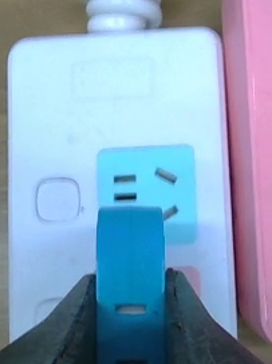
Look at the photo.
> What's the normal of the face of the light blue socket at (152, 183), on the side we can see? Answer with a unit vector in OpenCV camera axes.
[-0.08, -0.18, -0.98]
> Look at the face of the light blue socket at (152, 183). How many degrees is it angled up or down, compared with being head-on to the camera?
10 deg up
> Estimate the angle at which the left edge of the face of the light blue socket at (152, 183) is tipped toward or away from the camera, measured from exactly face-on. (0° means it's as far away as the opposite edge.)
3 deg away
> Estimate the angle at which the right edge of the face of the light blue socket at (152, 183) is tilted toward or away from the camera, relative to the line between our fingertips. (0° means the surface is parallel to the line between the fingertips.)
2 deg toward
